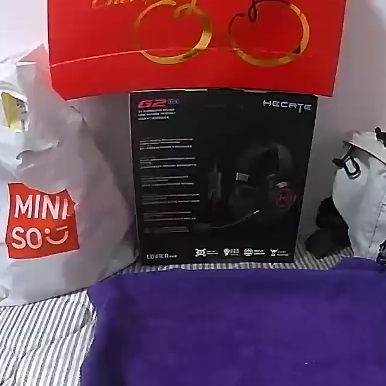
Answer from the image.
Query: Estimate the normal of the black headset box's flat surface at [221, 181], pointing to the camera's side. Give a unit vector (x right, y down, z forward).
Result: [0.01, 0.36, -0.93]
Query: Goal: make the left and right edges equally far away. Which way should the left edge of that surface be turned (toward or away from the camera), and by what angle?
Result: Turn it 4 deg away from the camera.
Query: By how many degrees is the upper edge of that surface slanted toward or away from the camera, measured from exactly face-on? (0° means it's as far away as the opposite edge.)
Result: 20 deg toward the camera.
